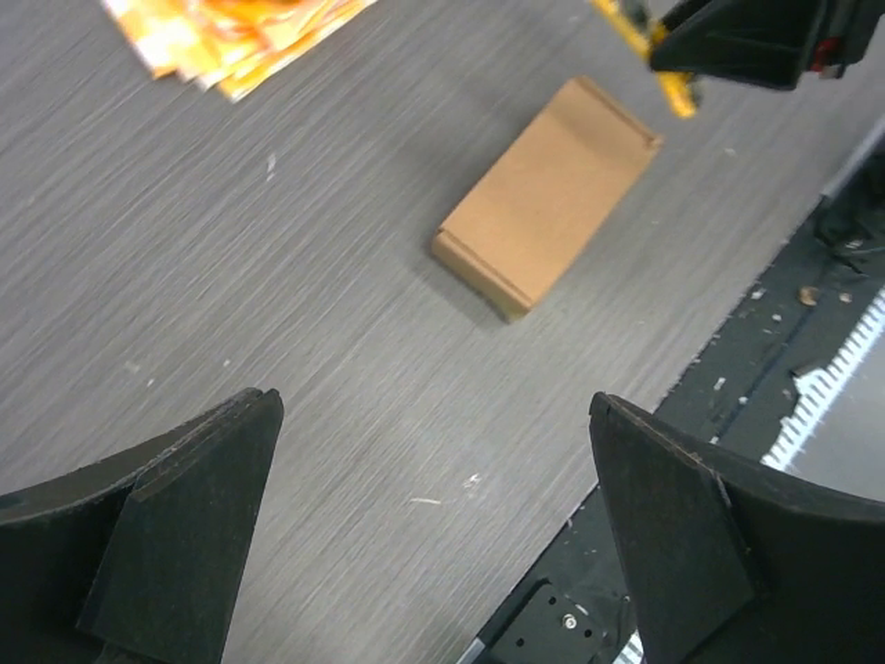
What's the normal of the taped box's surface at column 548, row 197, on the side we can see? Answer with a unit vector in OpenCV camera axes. [0.14, -0.14, -0.98]
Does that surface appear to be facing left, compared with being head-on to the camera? No
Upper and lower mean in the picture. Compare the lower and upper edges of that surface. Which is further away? Upper
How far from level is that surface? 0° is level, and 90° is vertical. 2°
